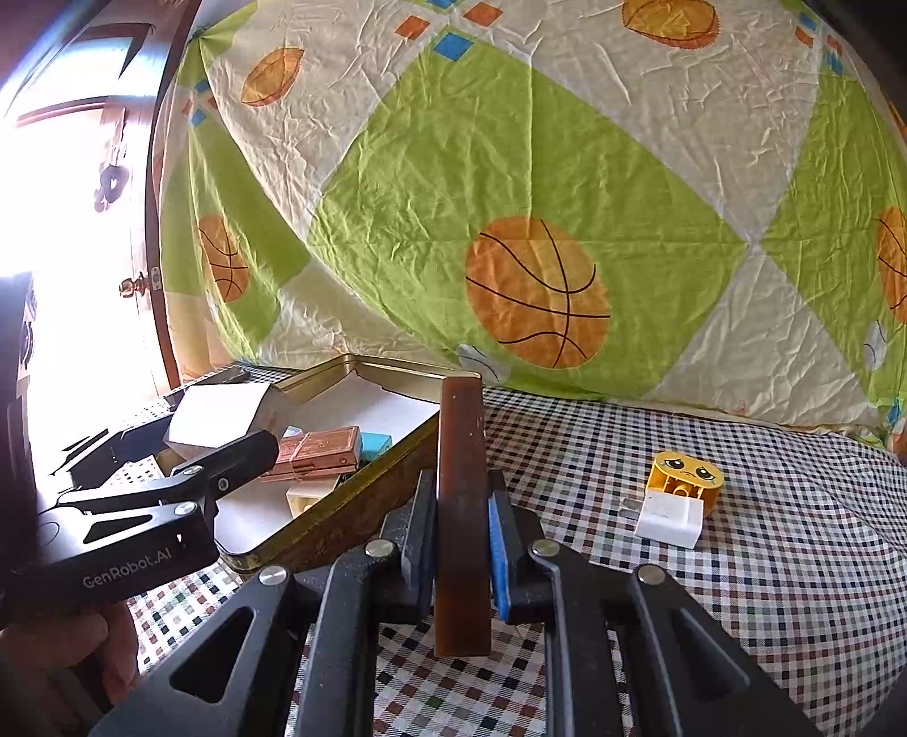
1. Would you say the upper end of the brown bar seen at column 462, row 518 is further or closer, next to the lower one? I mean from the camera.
further
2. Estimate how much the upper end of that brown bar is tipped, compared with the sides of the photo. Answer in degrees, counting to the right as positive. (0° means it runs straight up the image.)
0
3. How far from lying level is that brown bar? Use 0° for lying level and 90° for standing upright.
25 degrees
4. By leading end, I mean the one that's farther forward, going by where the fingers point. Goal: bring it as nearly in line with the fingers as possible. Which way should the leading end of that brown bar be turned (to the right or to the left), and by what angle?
0 degrees
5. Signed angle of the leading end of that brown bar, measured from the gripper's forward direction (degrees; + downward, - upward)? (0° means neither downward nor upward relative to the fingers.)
-34
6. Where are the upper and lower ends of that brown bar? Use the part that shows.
column 461, row 377 and column 463, row 656
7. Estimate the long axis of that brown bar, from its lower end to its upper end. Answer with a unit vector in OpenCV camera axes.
(0.01, -0.72, 0.70)
